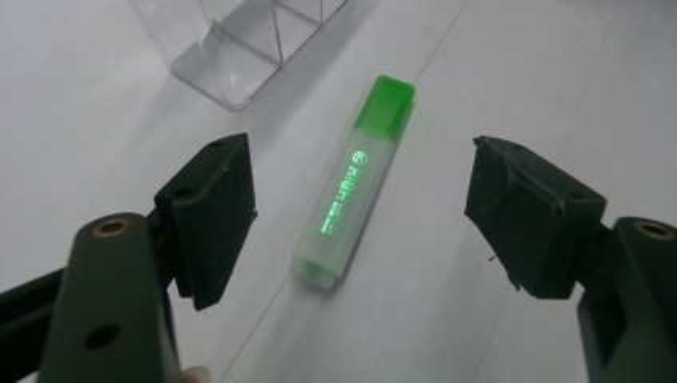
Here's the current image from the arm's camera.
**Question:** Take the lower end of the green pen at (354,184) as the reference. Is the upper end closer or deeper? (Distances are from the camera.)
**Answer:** Deeper

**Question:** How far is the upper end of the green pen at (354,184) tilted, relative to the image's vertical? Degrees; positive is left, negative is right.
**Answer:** -24

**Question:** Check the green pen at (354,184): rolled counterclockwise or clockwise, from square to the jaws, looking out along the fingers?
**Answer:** Clockwise

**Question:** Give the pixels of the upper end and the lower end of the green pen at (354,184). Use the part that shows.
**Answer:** (399,79) and (310,285)

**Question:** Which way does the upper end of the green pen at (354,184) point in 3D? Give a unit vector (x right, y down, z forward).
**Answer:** (0.38, -0.85, 0.37)

